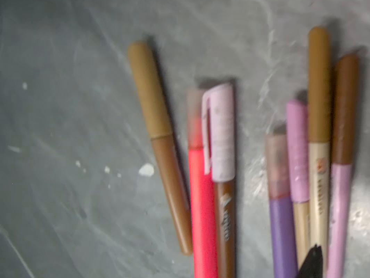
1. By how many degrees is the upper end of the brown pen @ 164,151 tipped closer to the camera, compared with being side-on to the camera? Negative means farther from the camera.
4
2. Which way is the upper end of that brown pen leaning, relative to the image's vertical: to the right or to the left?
Left
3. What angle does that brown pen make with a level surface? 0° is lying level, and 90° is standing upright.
1 degree
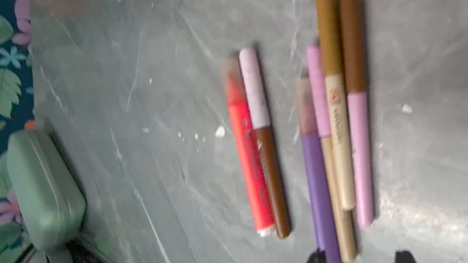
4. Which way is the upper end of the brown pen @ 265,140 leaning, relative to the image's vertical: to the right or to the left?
Left
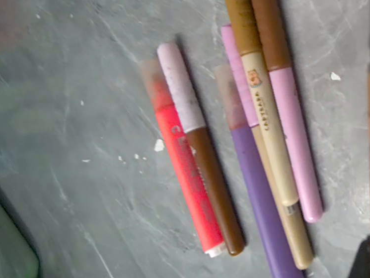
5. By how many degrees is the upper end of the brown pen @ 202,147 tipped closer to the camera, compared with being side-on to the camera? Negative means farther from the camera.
-3
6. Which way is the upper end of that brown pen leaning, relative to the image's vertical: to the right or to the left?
Left
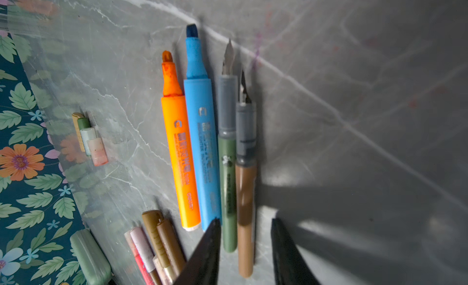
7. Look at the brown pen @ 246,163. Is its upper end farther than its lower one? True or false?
False
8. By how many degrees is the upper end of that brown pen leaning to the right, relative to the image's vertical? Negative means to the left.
0
